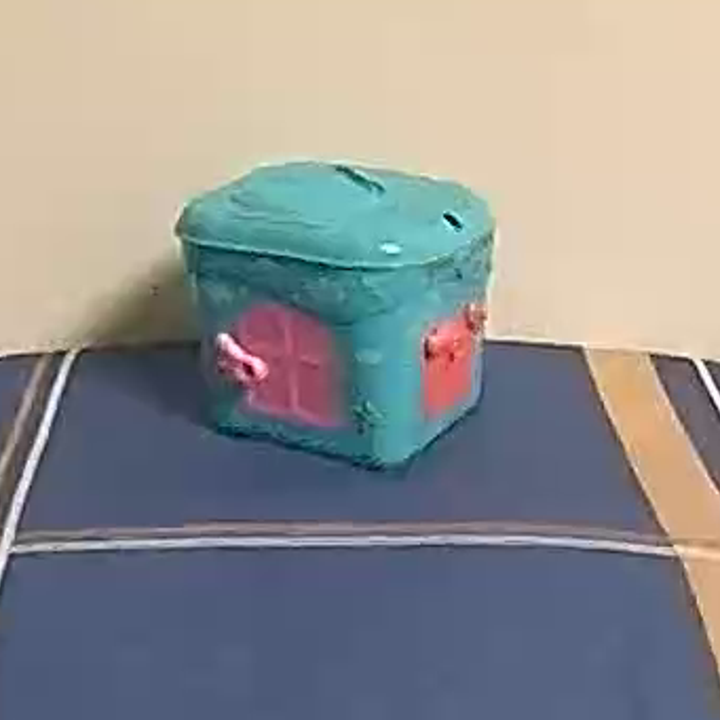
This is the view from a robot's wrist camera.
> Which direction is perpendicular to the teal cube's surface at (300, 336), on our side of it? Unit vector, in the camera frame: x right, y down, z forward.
(-0.47, 0.41, -0.79)
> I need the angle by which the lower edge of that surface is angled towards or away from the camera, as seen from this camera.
away by 28°
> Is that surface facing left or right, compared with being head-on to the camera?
left
